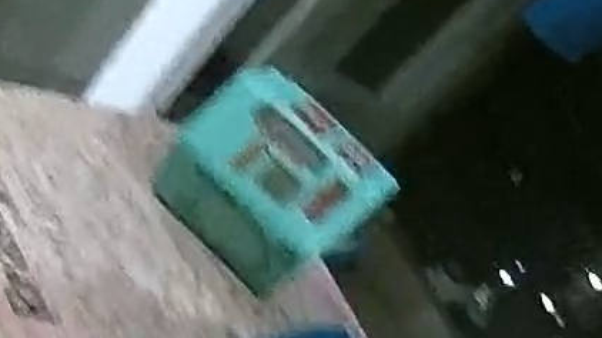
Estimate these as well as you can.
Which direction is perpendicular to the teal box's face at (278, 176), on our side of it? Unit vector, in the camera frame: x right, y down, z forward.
x=0.05, y=-0.19, z=-0.98
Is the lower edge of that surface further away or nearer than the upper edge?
nearer
